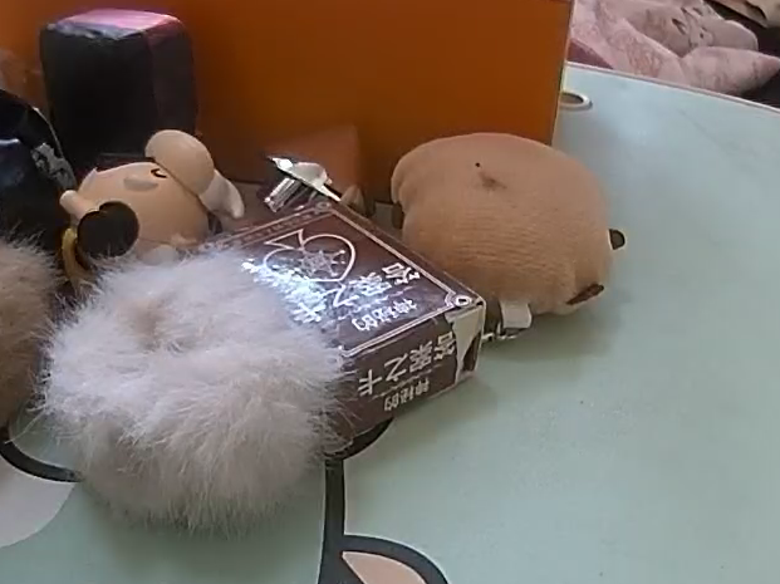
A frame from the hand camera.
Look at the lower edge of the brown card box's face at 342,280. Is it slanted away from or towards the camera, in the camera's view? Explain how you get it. Normal (right, down, forward): (0.02, -0.83, -0.56)
Result: Towards the camera
